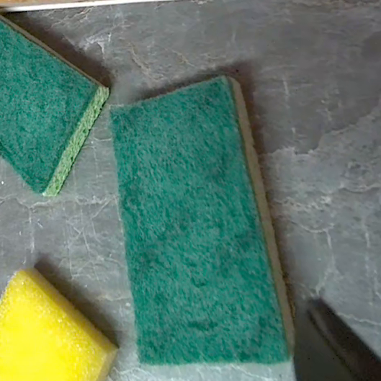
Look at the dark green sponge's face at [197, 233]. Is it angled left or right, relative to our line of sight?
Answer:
left
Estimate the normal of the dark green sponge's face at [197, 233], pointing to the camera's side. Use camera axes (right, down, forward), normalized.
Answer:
(-0.40, -0.04, -0.91)
